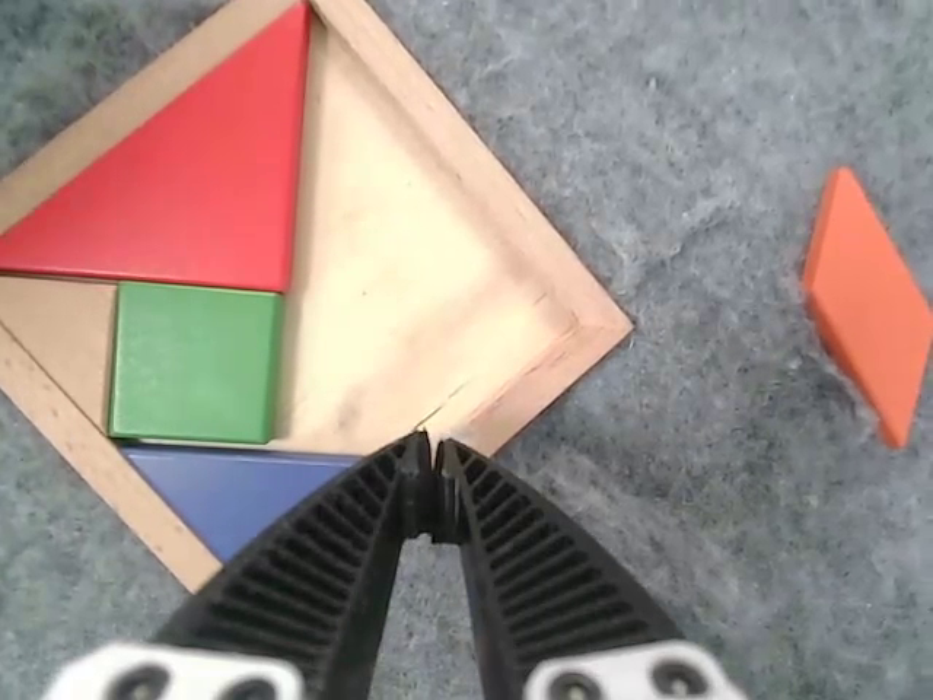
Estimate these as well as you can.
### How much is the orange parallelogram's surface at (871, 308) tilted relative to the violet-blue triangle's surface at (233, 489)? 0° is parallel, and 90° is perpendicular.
1 degree.

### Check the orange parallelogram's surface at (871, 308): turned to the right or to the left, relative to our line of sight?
To the right.

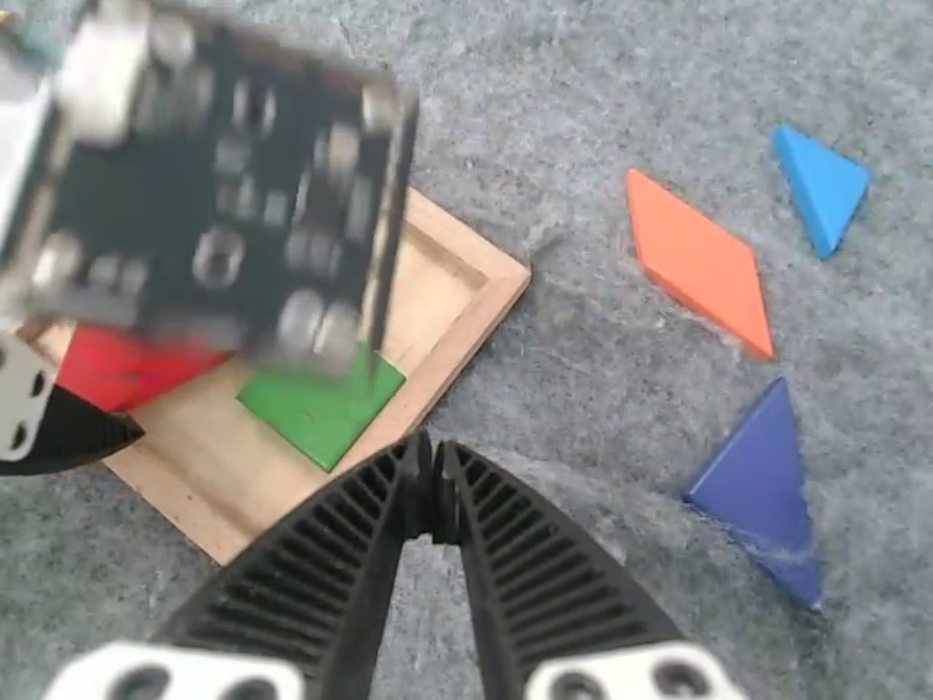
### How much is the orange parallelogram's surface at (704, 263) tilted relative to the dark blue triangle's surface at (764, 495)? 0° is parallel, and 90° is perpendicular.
6 degrees.

